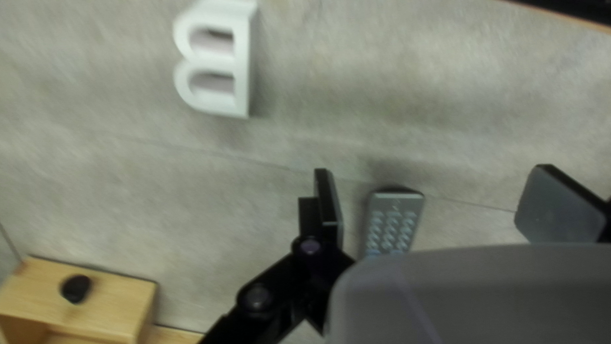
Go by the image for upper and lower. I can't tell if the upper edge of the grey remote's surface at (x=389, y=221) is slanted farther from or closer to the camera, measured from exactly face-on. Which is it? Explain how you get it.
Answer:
Normal (right, down, forward): x=0.05, y=0.69, z=-0.73
Result: Closer to the camera
